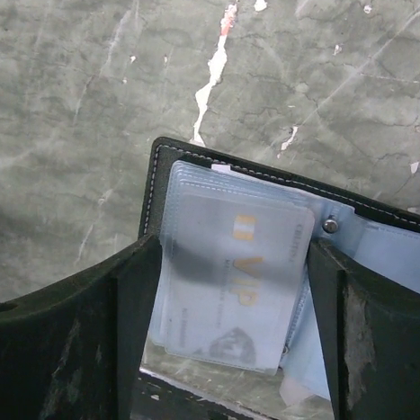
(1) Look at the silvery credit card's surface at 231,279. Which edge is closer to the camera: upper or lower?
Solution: The upper edge.
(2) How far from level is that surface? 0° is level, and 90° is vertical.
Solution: 4°.
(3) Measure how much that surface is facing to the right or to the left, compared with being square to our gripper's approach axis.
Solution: 7° to the left.
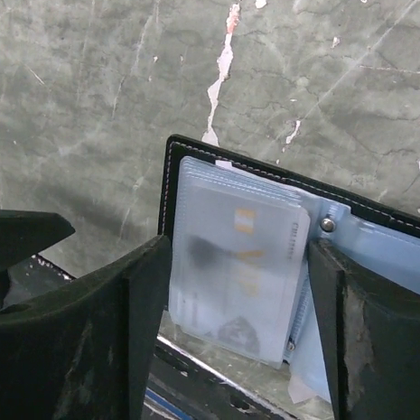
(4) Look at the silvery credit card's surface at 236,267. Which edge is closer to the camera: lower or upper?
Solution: The upper edge.
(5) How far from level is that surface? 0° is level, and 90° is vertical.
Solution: 3°.
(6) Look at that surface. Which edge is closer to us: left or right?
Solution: The right edge.
